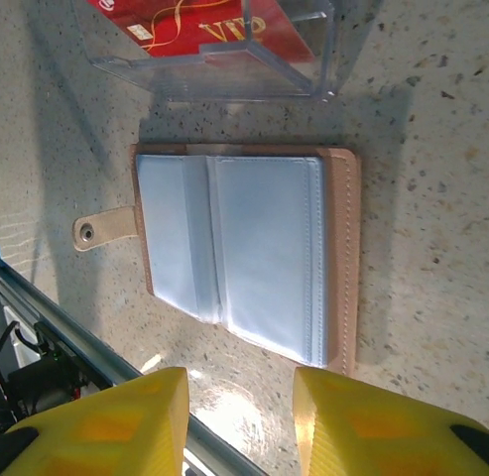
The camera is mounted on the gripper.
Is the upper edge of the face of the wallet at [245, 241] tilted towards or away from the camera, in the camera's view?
Towards the camera
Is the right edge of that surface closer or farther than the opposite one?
Closer
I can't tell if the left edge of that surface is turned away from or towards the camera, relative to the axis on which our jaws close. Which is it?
Away from the camera
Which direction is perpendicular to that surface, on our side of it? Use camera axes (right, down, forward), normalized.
(-0.68, 0.25, -0.69)
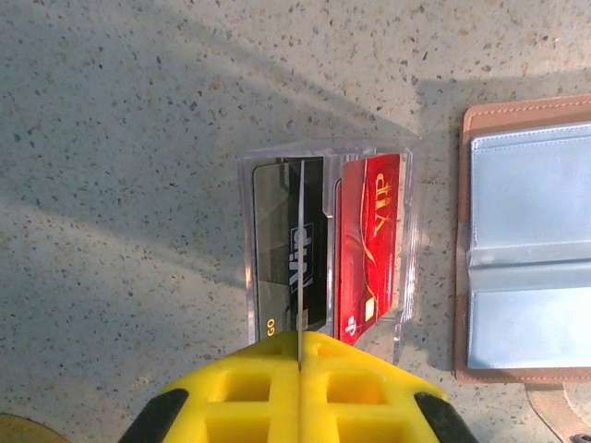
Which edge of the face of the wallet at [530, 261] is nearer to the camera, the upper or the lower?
The upper edge
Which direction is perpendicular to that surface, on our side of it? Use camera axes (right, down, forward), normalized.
(-0.11, 0.27, -0.96)
